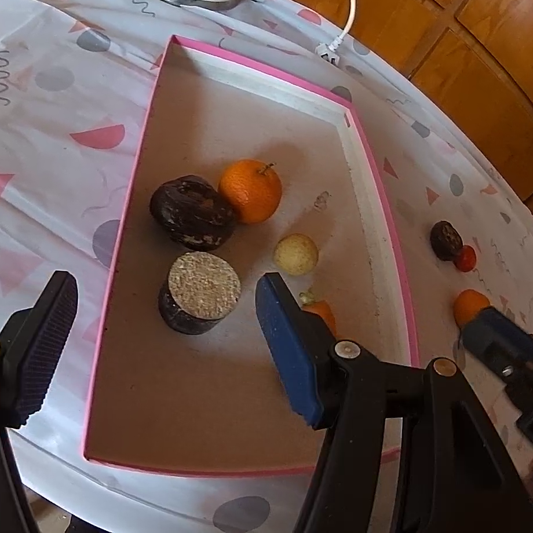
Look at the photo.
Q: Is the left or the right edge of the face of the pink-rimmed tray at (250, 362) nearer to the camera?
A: the left edge
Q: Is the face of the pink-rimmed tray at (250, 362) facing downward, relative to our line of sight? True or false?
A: false
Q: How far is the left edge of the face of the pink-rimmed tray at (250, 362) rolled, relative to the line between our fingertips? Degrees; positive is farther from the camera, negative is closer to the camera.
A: -15
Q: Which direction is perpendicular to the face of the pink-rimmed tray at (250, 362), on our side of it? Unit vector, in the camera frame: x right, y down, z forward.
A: x=0.49, y=-0.39, z=-0.78
